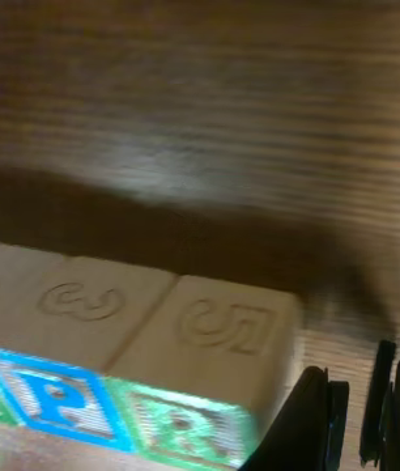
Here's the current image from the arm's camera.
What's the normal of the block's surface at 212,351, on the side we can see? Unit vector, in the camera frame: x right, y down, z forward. x=-0.13, y=-0.77, z=-0.62
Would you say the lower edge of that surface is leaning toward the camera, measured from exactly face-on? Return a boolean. true
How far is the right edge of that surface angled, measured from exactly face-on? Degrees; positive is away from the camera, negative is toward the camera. -10
